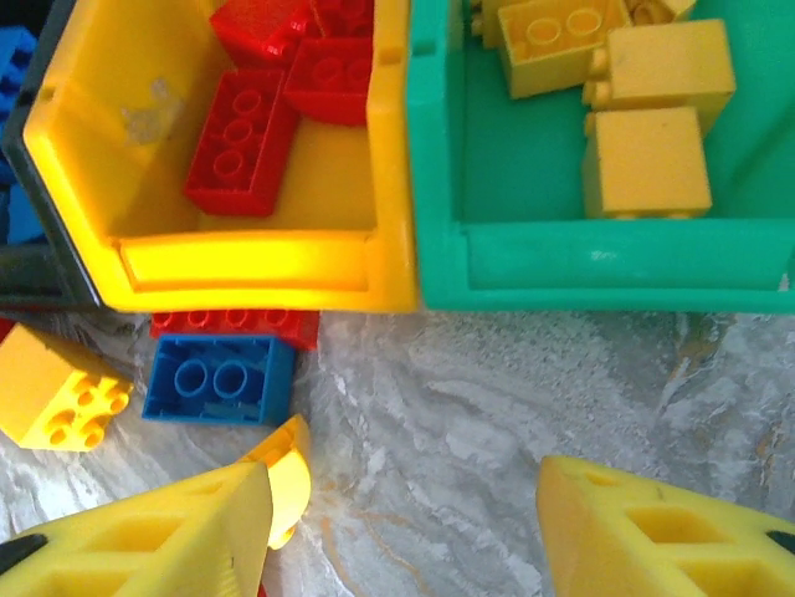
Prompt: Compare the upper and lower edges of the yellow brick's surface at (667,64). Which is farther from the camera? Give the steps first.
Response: Normal (right, down, forward): [-0.20, -0.33, -0.92]
Result: The upper edge

